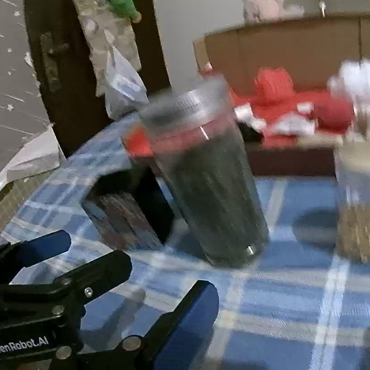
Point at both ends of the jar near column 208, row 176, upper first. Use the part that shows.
column 179, row 87 and column 246, row 264
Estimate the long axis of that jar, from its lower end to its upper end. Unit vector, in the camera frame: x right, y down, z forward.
x=-0.38, y=-0.79, z=-0.48
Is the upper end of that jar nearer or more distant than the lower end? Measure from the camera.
nearer
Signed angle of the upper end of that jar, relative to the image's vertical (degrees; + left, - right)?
21
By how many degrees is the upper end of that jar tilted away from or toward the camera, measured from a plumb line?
away by 1°
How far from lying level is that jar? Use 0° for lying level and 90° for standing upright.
89°
